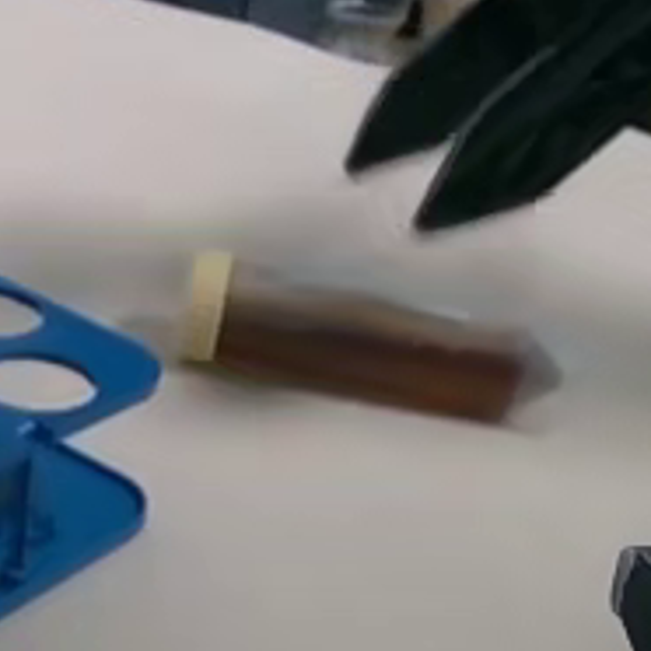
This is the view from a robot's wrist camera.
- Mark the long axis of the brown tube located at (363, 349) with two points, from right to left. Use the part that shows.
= (552, 389) and (184, 312)
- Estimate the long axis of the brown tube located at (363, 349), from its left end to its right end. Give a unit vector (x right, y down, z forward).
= [0.98, 0.21, 0.04]
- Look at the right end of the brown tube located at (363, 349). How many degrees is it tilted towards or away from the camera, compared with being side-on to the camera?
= away by 4 deg
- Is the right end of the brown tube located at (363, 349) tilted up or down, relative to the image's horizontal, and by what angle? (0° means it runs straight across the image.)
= down by 12 deg
